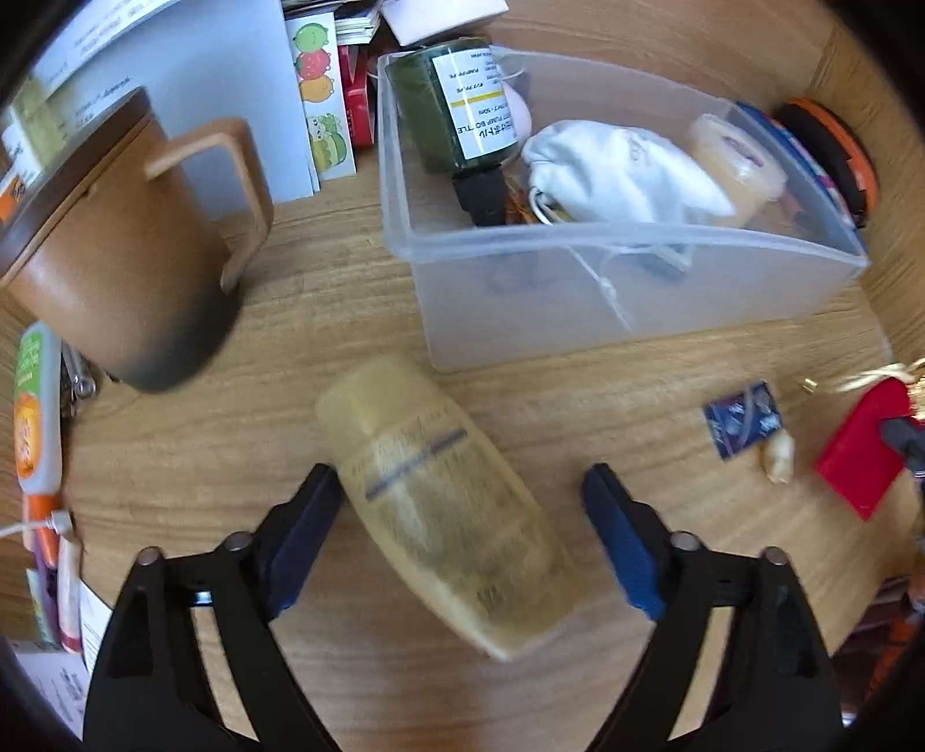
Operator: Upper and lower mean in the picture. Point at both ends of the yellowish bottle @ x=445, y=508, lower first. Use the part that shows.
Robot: x=546, y=637 and x=354, y=370
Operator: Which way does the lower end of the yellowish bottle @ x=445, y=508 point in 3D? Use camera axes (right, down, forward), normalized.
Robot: x=0.58, y=0.76, z=-0.30
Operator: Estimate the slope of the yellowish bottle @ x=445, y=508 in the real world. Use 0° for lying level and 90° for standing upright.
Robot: 0 degrees
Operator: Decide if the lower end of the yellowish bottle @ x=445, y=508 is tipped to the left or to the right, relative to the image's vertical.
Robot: right
